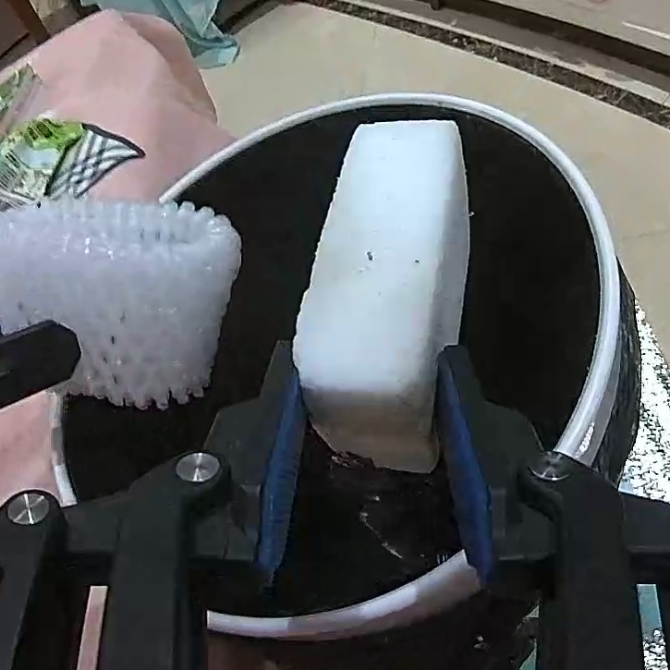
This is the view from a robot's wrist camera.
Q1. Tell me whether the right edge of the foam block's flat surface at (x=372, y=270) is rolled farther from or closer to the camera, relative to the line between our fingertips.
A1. Closer

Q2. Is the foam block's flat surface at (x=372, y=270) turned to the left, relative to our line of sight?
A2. Yes

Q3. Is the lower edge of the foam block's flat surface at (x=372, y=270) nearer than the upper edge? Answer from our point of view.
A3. Yes

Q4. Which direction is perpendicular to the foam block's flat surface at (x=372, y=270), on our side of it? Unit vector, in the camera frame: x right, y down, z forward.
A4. (-0.26, -0.49, -0.83)

